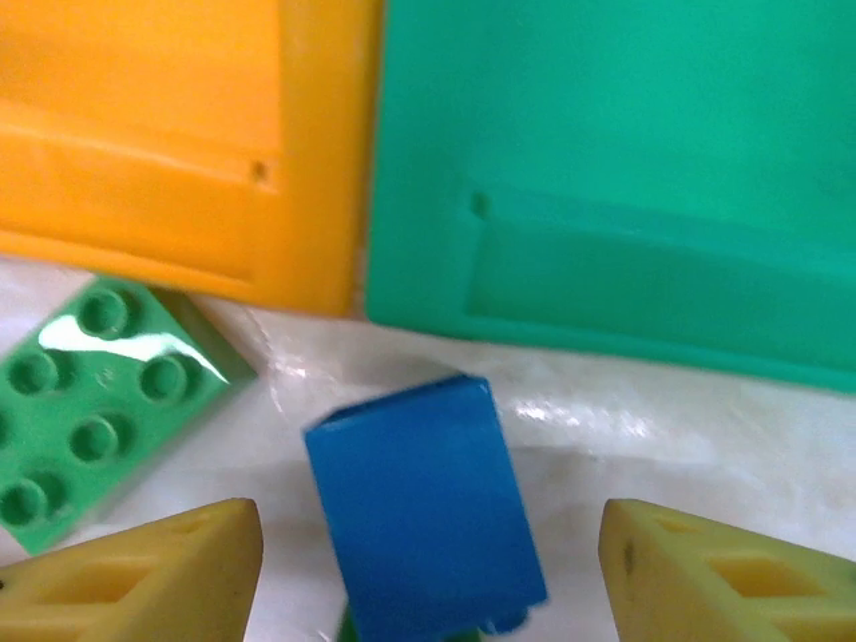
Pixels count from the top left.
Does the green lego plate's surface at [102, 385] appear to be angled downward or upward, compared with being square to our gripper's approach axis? up
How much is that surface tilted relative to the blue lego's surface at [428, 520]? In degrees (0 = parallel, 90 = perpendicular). 4°
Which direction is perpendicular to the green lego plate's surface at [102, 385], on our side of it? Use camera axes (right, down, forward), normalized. [0.05, -0.06, -1.00]
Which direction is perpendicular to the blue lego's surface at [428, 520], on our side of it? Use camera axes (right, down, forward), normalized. [0.02, 0.01, -1.00]
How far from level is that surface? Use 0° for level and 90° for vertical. 2°
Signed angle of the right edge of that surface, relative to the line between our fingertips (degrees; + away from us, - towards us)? 1
